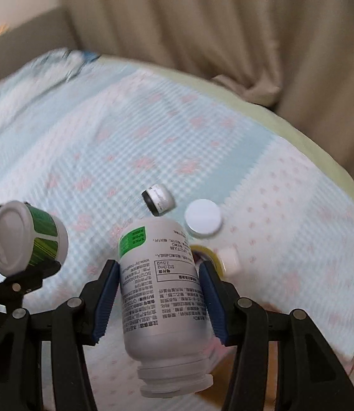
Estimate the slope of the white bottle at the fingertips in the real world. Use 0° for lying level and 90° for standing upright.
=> 14 degrees
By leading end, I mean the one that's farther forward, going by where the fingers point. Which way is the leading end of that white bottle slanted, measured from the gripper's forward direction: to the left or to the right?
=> to the left
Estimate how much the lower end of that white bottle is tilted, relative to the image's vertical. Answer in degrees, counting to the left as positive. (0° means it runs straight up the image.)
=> -8
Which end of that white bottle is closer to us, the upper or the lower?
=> the lower end
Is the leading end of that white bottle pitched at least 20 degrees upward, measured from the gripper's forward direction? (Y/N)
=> Y
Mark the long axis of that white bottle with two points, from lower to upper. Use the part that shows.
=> 174,396 and 150,217
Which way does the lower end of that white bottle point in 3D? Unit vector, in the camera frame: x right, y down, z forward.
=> x=0.18, y=0.75, z=-0.64
